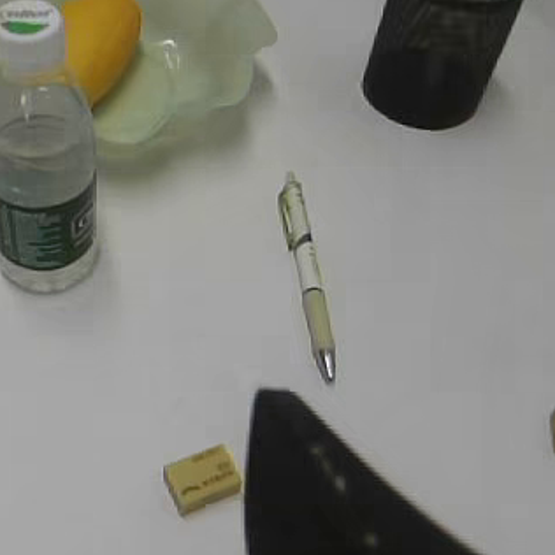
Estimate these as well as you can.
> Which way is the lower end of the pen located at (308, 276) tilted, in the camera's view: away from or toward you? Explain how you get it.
Ends: lower (332, 382); upper (284, 173)
Axis, upper to lower (right, down, forward): x=0.15, y=0.79, z=-0.60
Result: toward me
